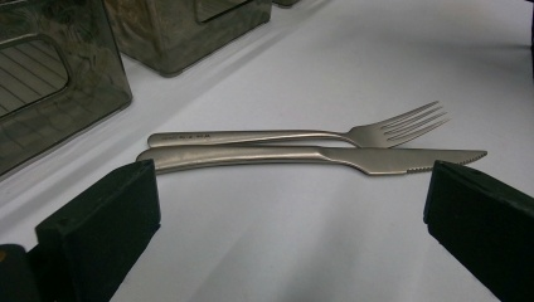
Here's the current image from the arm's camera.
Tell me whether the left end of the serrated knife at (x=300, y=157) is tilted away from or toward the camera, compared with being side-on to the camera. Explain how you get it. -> Ends: left (x=137, y=154); right (x=486, y=160)
Axis, right to left (right, down, forward): x=-0.99, y=-0.02, z=-0.10
Result: Toward
